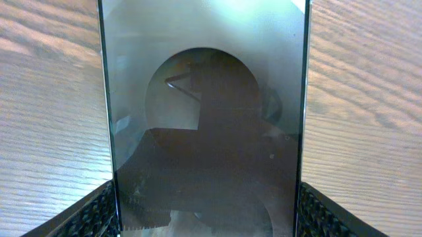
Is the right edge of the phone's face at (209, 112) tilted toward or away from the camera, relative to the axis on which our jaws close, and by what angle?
Toward by 2°
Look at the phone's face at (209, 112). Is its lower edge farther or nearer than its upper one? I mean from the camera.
Farther
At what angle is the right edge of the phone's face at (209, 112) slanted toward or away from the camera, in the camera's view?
Toward by 3°
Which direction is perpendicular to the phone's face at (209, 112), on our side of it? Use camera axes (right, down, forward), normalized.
(-0.04, 0.18, -0.98)
